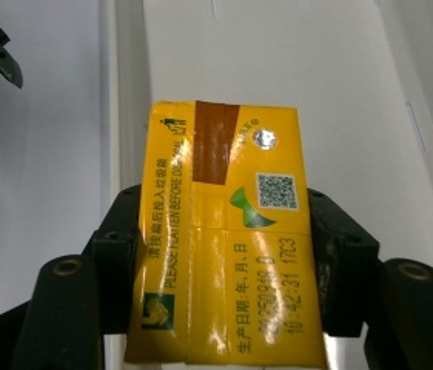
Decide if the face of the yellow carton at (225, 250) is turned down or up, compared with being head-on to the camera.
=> Up
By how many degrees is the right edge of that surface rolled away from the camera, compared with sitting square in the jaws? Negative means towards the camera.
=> -1
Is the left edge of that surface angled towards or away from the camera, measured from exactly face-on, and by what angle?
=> Towards the camera by 6 degrees
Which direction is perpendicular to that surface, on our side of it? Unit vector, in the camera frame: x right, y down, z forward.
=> (0.08, -0.35, -0.93)
